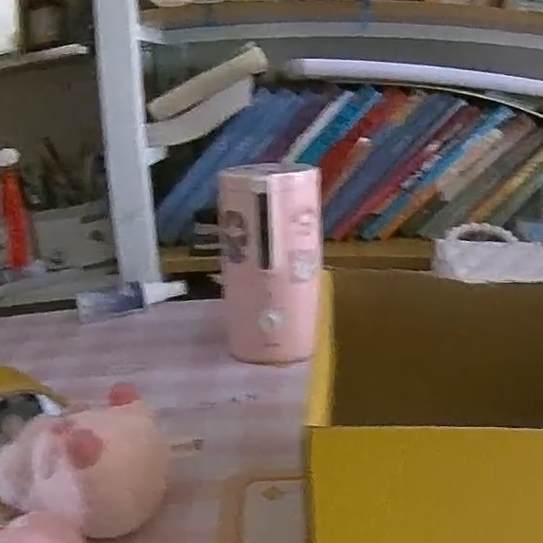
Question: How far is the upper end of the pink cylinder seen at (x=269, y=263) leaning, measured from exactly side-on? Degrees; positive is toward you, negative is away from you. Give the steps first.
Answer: Ends: upper (x=273, y=164); lower (x=266, y=363)
Axis, lower to upper (right, down, forward): [0.03, -0.97, -0.26]
Result: 15

